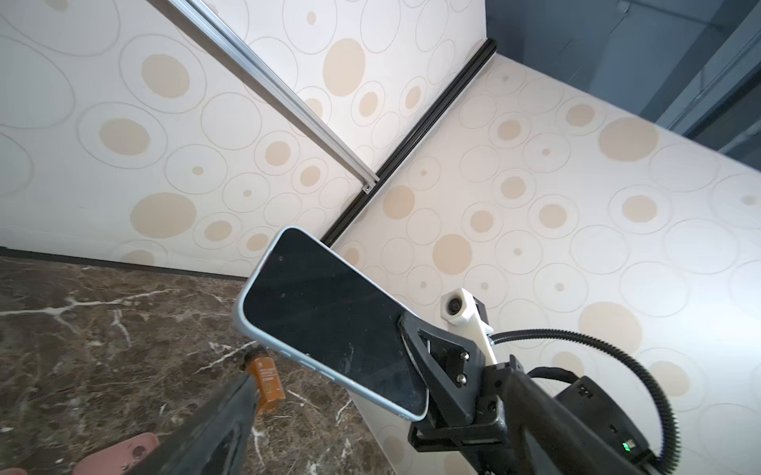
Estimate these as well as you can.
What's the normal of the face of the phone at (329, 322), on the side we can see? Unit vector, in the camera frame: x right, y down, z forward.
x=0.68, y=-0.46, z=-0.57
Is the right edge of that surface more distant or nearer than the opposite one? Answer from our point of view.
more distant
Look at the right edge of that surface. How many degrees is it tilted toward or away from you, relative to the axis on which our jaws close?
42° away
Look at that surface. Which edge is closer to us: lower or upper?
lower
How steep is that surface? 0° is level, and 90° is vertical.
30°
